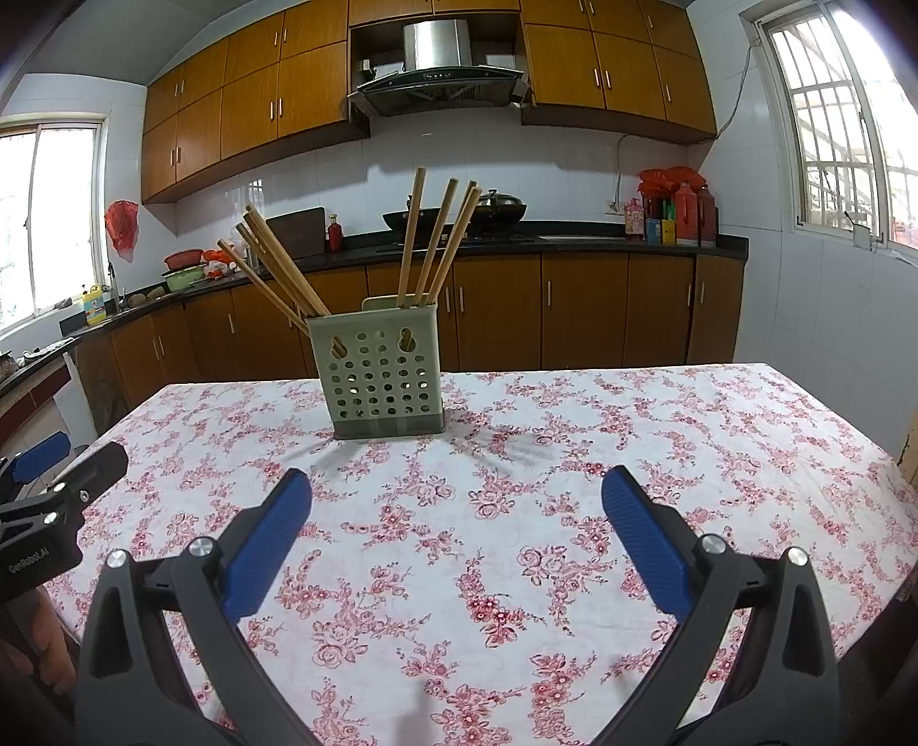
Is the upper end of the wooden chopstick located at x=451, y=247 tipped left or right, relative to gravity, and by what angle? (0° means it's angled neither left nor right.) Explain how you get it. Ends: upper x=477, y=187; lower x=427, y=308
Axis, lower to upper (right, down, forward): x=0.36, y=-0.70, z=-0.61
Up: x=-0.05, y=-0.92, z=-0.40
Result: Right by 25°
